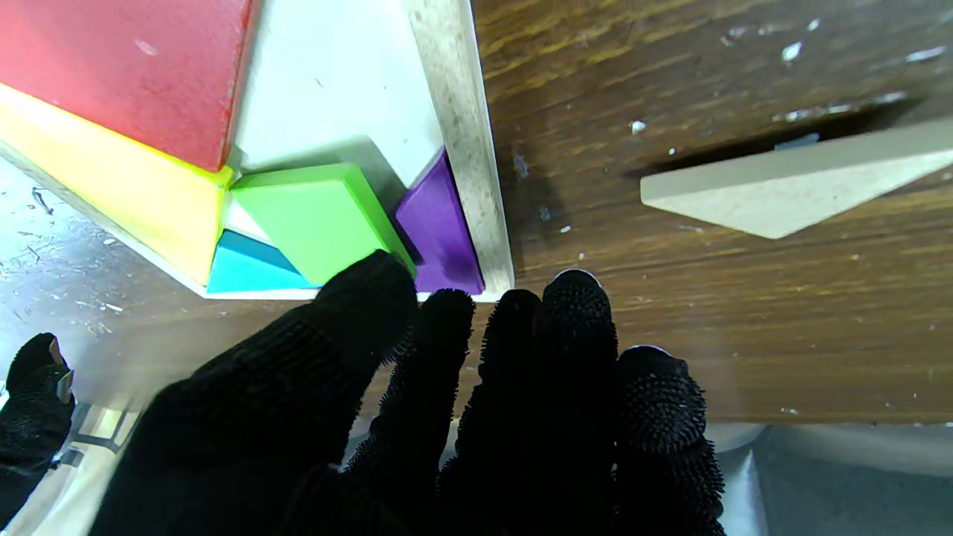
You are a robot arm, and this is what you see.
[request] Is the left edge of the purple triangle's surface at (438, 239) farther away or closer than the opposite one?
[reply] Farther away
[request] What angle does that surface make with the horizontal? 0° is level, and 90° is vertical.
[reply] 2 deg
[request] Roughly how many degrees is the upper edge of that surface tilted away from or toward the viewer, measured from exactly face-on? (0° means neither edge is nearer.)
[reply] 52 deg toward
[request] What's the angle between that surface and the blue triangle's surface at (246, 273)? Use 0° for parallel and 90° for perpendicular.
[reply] 4 deg
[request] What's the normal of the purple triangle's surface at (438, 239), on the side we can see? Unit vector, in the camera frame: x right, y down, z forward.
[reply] (-0.11, 0.82, -0.56)
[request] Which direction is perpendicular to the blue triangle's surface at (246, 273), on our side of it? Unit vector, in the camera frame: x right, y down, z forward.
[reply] (-0.17, 0.79, -0.58)
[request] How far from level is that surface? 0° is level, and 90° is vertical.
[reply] 4 deg
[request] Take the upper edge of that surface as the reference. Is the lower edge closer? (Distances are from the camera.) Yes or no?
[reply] No
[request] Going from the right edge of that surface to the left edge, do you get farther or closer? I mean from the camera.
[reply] Farther
